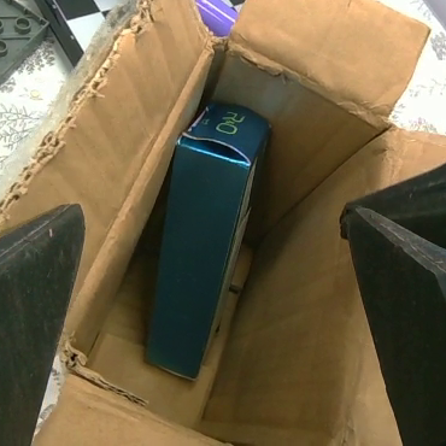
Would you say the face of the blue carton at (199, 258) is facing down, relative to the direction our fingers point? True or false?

False

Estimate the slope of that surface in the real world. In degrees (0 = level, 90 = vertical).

64 deg

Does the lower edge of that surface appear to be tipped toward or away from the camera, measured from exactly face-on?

Away from the camera

